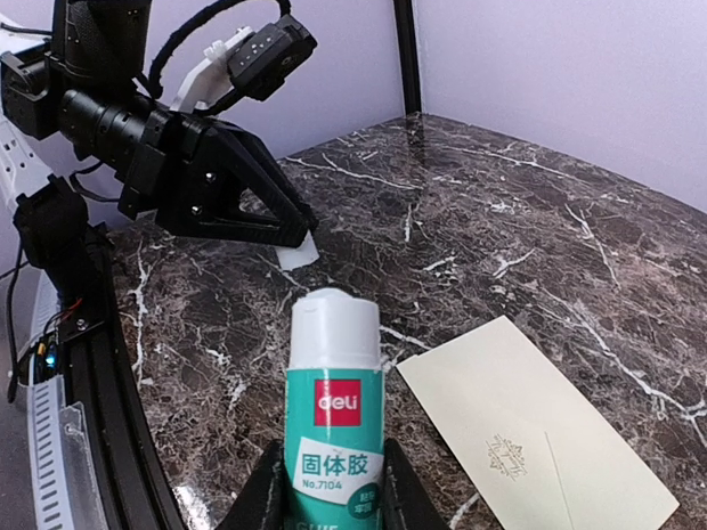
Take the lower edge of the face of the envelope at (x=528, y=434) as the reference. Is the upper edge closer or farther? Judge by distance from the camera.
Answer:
farther
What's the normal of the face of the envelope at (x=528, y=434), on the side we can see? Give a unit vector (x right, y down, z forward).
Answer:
[-0.11, -0.79, -0.61]
